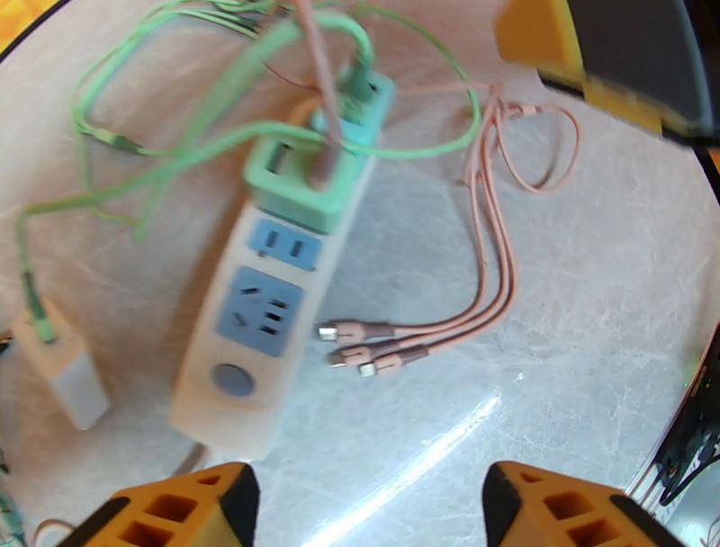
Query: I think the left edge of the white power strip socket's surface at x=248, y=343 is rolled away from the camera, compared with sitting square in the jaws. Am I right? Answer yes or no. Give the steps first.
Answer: Normal (right, down, forward): [0.18, -0.16, -0.97]
Line between the fingertips: [1.00, 0.00, 0.00]
Result: no
